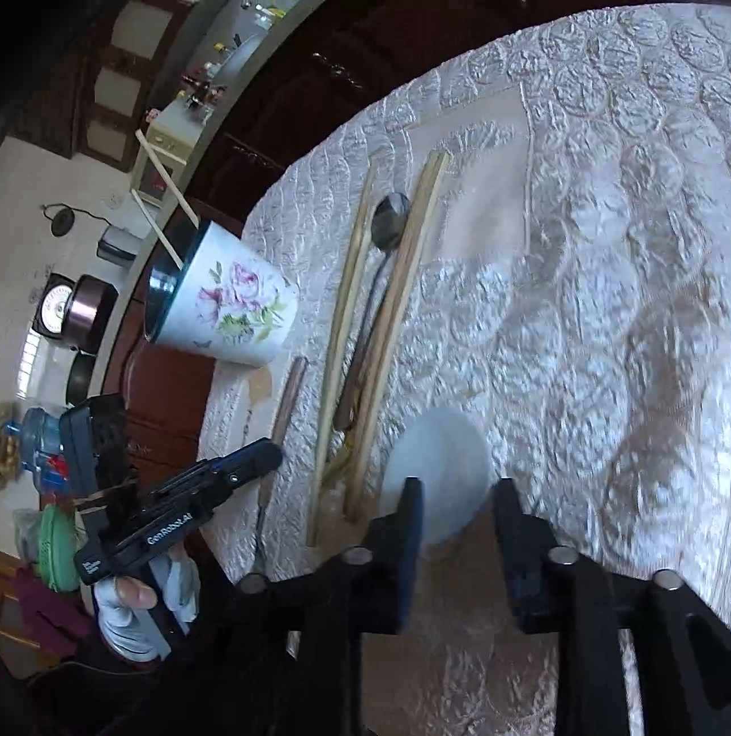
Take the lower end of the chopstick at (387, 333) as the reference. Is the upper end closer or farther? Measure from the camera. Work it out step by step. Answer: Ends: upper (441, 150); lower (349, 521)
Axis, lower to upper (right, down, forward): (0.22, -0.96, 0.19)
Result: farther
